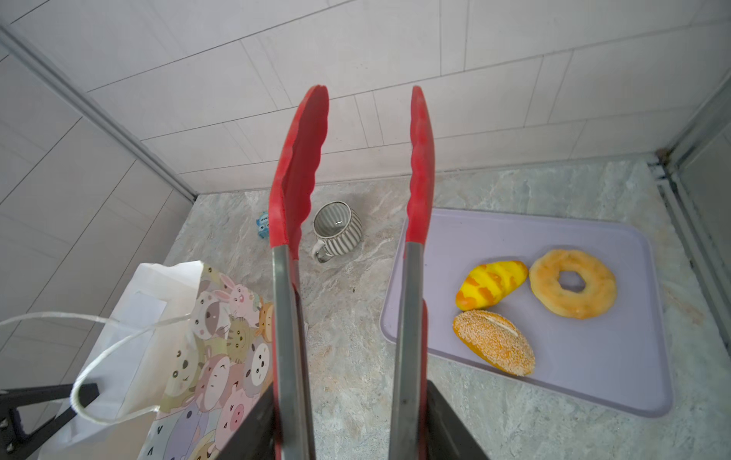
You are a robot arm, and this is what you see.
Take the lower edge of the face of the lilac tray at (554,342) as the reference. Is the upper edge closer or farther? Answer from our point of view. Farther.
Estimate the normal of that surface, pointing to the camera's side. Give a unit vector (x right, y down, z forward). [-0.24, -0.53, -0.81]
